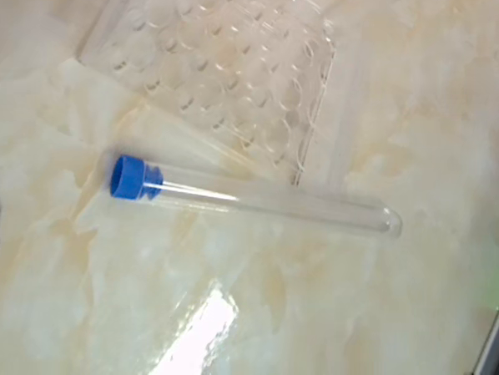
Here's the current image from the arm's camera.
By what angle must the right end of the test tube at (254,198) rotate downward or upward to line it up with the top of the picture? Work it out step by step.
Ends: right (401,222); left (111,174)
Result: Turn it up by 10 degrees

